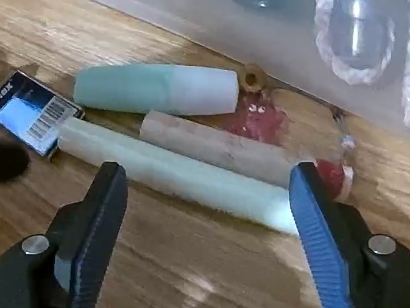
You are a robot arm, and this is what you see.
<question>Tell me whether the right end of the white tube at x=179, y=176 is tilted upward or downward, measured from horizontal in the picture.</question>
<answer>down</answer>
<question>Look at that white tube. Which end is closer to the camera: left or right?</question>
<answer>right</answer>
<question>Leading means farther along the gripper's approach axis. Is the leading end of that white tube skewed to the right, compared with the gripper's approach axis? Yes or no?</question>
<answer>no</answer>
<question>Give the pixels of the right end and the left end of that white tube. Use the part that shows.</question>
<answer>x=302, y=215 and x=60, y=128</answer>
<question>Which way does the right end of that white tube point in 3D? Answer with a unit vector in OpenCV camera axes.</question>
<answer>(0.93, 0.31, -0.19)</answer>
